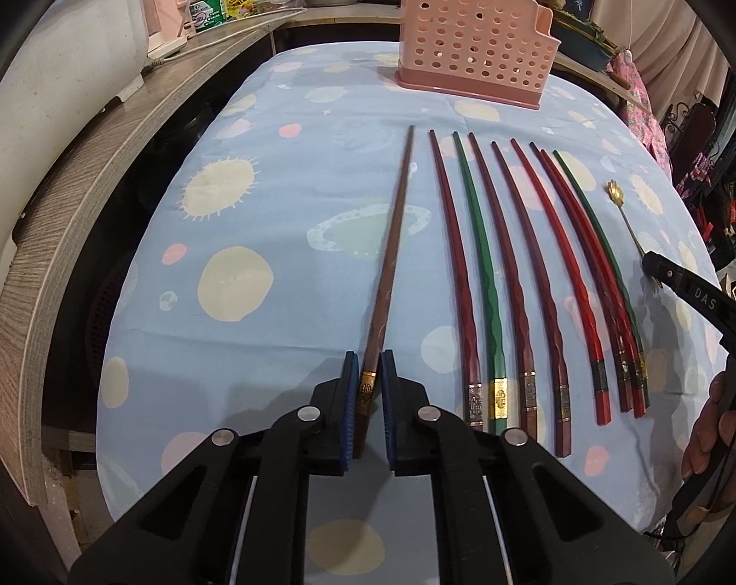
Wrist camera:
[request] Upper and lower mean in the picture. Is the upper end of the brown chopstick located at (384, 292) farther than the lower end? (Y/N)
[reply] Y
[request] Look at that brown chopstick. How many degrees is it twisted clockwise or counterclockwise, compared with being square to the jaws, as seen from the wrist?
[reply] clockwise by 14°
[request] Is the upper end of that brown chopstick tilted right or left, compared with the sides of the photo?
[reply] right
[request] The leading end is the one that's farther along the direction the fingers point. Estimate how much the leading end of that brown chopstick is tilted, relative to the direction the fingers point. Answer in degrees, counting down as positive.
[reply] -48
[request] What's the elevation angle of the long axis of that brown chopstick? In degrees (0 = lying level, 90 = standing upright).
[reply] 0°
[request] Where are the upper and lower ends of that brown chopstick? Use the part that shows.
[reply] (411, 125) and (353, 458)
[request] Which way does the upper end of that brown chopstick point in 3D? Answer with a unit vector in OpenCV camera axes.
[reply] (0.18, -0.89, 0.42)
